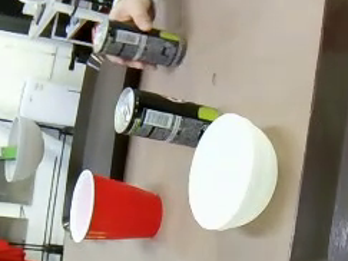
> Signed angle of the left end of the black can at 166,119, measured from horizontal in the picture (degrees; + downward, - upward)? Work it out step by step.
Ends: left 115,110; right 216,129
Result: -11
